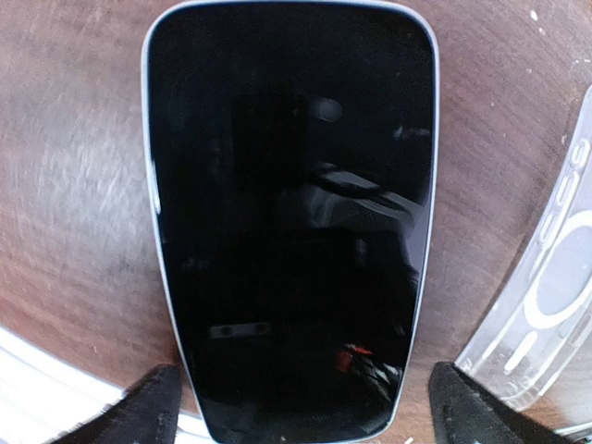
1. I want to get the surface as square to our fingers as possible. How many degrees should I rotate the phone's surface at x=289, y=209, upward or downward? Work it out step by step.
Normal (right, down, forward): (0.08, 0.31, -0.95)
Fingers: (0.02, -0.41, 0.91)
Result: Turn it downward by 6 deg.
